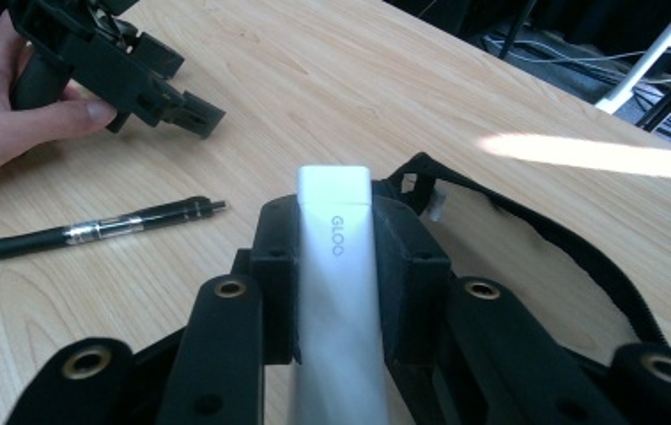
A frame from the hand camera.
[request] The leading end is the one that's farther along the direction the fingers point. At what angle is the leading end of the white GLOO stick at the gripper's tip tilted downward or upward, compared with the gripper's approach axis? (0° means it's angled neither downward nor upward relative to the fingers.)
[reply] up by 51°
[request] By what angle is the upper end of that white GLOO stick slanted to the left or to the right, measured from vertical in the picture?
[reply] left by 2°
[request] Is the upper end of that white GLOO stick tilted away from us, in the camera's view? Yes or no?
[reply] yes
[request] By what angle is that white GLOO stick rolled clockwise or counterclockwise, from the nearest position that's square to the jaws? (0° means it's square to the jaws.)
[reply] 0°
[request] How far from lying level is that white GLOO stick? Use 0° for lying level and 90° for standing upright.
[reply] 18°
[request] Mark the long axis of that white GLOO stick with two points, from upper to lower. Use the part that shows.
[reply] (334, 165) and (343, 424)
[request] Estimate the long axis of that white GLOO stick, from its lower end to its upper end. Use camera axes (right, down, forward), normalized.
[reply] x=-0.03, y=-0.93, z=0.36
